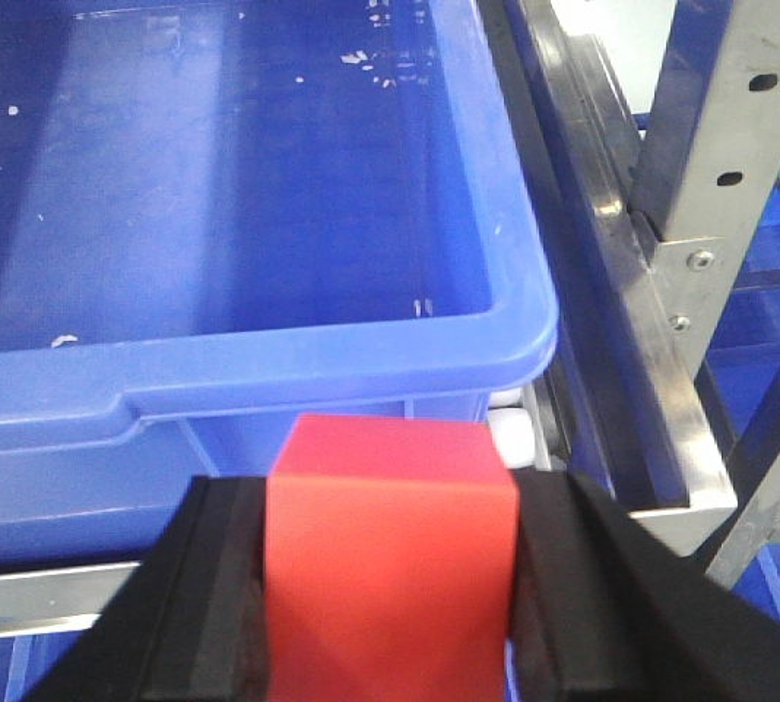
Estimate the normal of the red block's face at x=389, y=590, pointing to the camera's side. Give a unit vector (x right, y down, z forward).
[0.06, 0.27, -0.96]
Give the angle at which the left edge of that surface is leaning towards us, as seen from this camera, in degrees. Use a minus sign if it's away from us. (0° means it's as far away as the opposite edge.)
4
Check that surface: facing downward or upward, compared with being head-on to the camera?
Down
